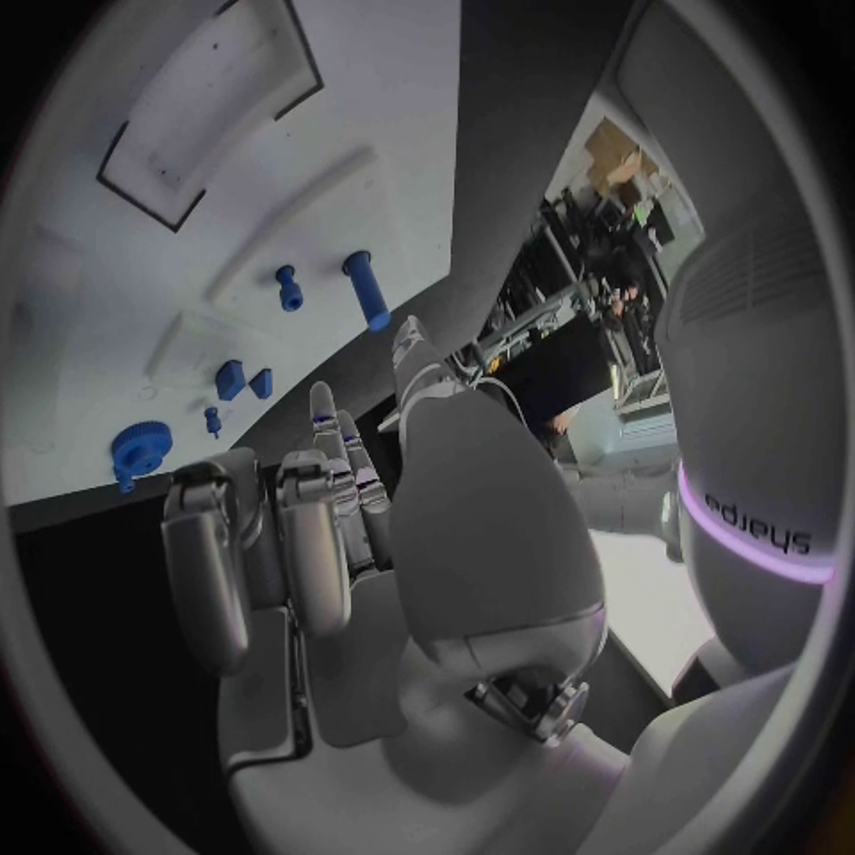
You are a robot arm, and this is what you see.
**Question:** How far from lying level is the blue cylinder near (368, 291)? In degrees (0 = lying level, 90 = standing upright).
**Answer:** 84°

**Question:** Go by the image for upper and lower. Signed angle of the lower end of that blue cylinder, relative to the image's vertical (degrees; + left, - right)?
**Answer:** -22

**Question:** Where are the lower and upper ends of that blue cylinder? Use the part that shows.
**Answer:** (383, 328) and (353, 254)

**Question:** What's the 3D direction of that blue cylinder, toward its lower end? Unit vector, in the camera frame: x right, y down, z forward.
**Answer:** (0.45, 0.89, -0.07)

